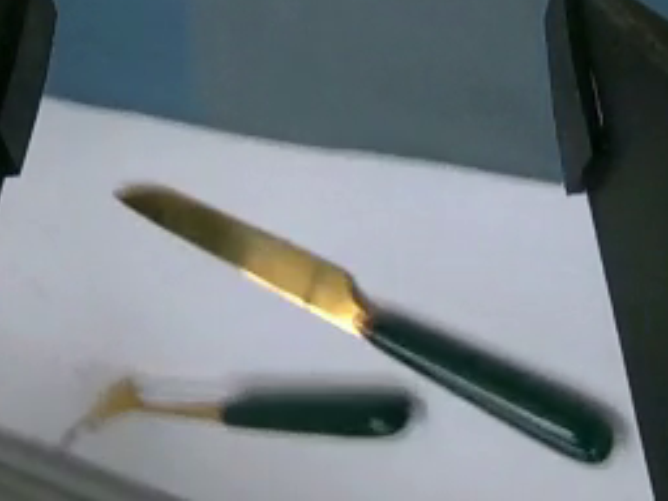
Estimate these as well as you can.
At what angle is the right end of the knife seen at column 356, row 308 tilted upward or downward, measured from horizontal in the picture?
downward by 29 degrees
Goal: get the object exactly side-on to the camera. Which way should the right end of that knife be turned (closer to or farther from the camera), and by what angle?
turn it farther from the camera by 23 degrees
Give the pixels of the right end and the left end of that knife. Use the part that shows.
column 610, row 450 and column 126, row 178
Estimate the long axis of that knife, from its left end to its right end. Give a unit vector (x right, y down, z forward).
(0.81, 0.41, -0.41)
